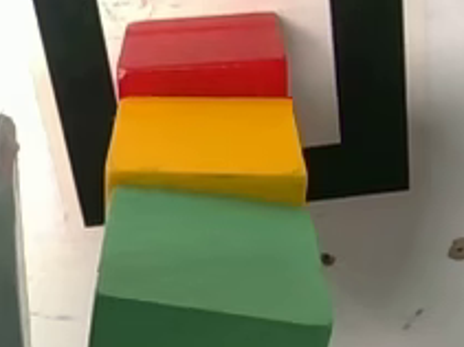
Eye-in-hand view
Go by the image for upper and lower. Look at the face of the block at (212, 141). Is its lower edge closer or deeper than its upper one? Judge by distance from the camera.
Closer
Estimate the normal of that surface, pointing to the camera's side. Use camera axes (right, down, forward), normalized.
(0.04, -0.85, -0.52)
